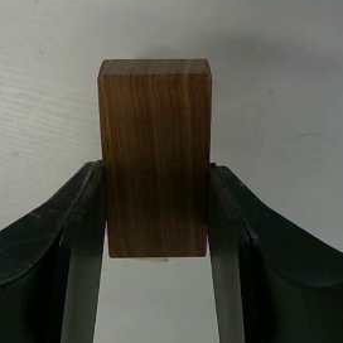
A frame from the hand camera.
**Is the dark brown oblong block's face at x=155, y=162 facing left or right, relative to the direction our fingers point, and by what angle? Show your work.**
Normal (right, down, forward): x=0.04, y=0.45, z=-0.89
Fingers: x=-0.01, y=-0.83, z=0.55
Result: right by 1 deg

